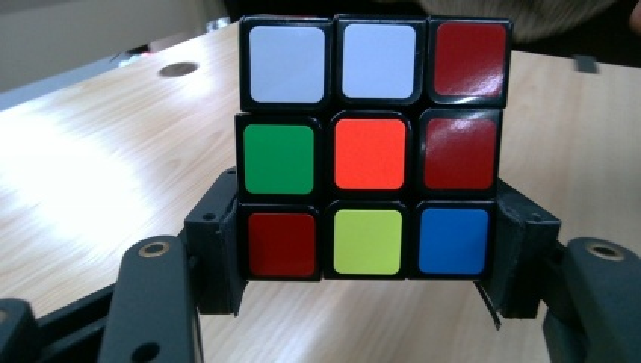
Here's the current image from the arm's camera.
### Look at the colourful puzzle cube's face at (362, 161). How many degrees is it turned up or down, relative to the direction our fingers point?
9° up.

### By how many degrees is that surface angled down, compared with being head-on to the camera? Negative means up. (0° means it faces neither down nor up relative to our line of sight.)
5

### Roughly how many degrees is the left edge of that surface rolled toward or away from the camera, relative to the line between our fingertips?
2° away.

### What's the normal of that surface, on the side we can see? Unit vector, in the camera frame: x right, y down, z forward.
x=-0.04, y=0.15, z=-0.99

